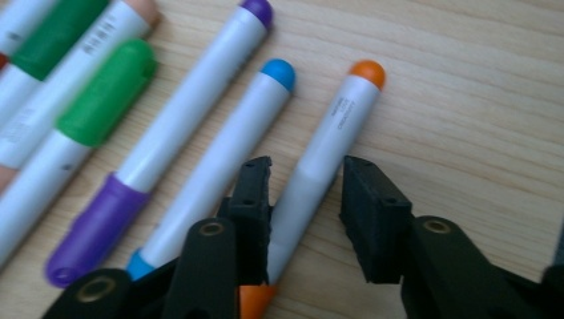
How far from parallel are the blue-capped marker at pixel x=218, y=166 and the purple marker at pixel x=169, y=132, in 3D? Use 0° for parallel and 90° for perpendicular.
1°
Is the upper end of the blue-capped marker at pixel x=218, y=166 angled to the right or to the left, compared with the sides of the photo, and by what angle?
35° to the right
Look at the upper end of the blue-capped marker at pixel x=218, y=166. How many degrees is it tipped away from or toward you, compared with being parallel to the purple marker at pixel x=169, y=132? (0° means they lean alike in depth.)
1° away from me
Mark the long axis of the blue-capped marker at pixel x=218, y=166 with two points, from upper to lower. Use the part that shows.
x=290, y=64 and x=138, y=280
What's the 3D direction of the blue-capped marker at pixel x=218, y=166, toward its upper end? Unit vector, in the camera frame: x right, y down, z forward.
[0.57, -0.82, 0.06]
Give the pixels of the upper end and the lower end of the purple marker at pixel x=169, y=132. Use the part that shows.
x=266, y=1 and x=55, y=285
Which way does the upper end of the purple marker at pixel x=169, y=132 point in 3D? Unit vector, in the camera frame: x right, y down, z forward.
[0.58, -0.81, 0.05]
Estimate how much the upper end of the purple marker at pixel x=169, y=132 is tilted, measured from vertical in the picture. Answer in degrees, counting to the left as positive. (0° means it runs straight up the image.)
-37
